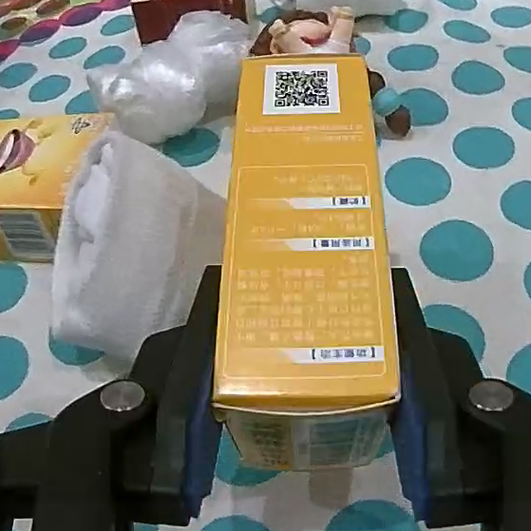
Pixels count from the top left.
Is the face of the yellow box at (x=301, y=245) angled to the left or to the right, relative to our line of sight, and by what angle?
Left by 4°
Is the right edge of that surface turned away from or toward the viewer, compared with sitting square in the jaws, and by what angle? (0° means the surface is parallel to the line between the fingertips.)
Toward by 4°
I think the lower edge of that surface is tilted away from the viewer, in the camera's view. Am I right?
Nope
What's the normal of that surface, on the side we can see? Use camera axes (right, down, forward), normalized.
(-0.11, -0.51, -0.85)
